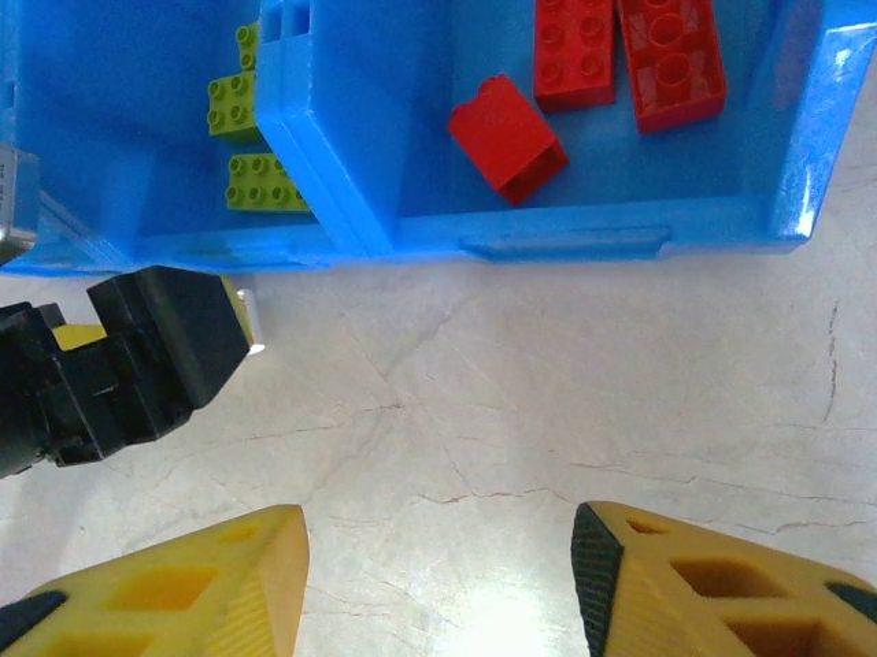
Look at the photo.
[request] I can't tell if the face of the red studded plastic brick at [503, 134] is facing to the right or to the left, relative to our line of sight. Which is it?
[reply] to the left
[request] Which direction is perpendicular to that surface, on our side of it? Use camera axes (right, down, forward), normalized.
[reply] x=-0.35, y=-0.06, z=-0.93
